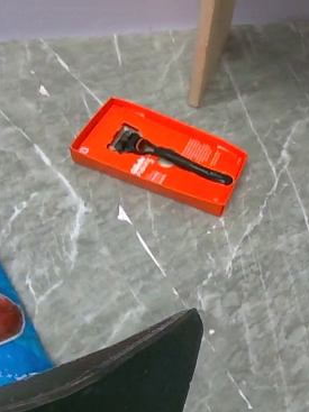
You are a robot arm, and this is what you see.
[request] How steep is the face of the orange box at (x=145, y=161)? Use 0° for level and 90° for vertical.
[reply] 1 degree
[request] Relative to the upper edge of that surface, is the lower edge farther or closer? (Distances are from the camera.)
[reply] closer
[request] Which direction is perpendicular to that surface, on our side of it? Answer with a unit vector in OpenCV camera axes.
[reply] x=0.07, y=-0.60, z=-0.80
